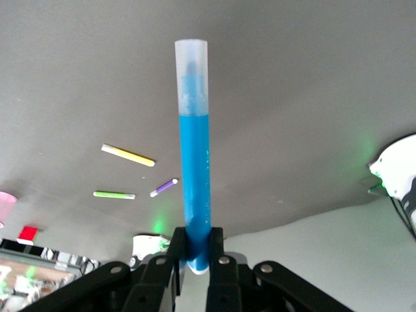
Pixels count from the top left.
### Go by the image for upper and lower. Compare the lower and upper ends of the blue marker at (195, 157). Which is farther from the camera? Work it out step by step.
Ends: upper (191, 39); lower (199, 274)
Axis, lower to upper (right, down, forward): (-0.02, -0.96, -0.30)
Result: Lower

